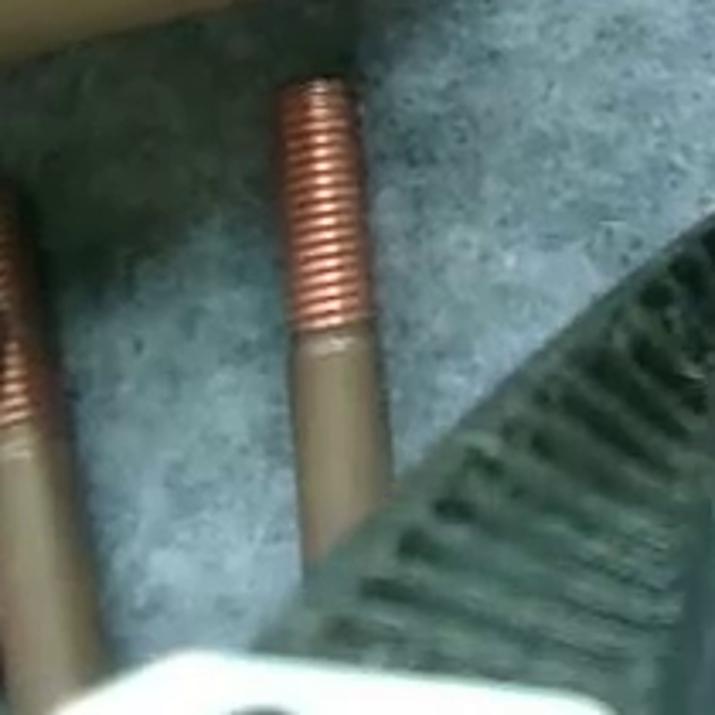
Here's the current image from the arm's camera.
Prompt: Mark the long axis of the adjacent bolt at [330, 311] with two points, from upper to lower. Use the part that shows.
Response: [311, 80] and [351, 554]

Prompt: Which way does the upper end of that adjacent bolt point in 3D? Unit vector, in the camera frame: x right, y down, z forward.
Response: (-0.13, -0.99, 0.01)

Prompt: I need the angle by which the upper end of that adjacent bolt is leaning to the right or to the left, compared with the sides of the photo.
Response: 5 degrees to the left

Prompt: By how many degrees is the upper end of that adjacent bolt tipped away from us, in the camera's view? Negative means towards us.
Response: 2

